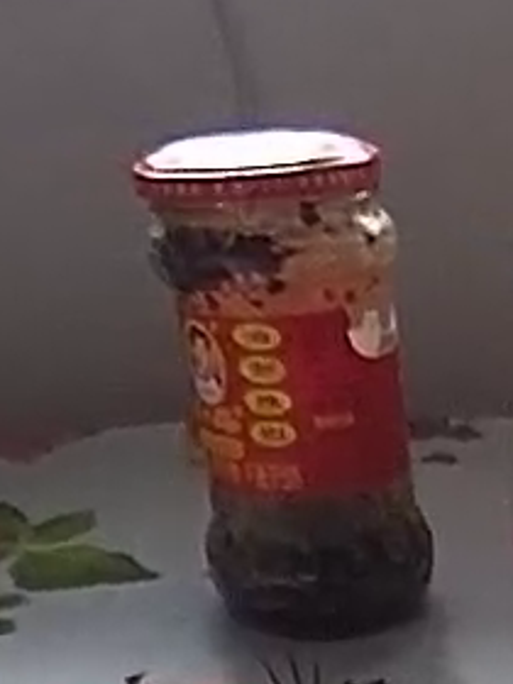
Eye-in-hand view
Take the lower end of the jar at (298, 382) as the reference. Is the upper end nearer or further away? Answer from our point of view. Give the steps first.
Ends: upper (257, 129); lower (324, 638)
Axis, lower to upper (right, down, forward): x=-0.10, y=-0.96, z=-0.25
Result: nearer
